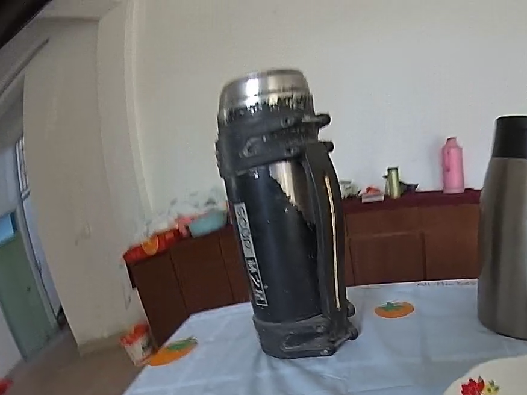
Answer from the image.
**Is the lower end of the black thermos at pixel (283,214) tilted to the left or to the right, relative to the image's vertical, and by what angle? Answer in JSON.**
{"direction": "right", "degrees": 11}

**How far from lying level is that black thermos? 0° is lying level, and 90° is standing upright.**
88°

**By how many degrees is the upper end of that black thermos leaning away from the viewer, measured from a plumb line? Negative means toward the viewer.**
1

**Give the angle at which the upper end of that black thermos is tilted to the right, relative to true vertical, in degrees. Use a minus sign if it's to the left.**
-1

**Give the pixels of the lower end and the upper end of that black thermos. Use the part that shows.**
(316,359) and (261,71)

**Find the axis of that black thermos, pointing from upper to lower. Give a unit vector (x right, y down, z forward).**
x=0.23, y=0.97, z=0.02

